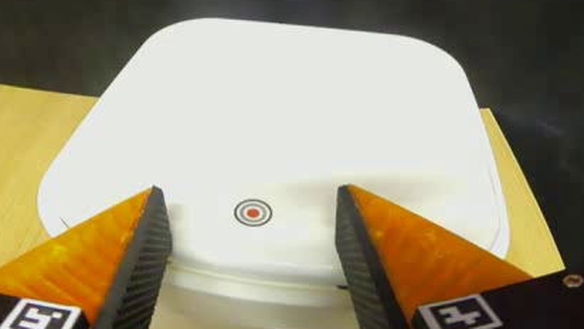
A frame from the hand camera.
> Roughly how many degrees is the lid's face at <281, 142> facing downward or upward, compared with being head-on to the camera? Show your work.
Normal (right, down, forward): x=0.07, y=-0.64, z=-0.76
Result: 43° up
